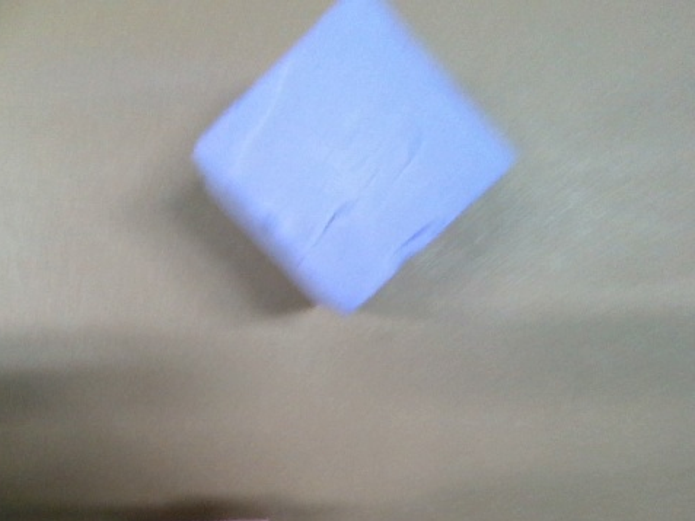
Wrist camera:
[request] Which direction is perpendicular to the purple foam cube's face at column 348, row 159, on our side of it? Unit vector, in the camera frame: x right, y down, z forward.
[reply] (0.13, -0.03, -0.99)
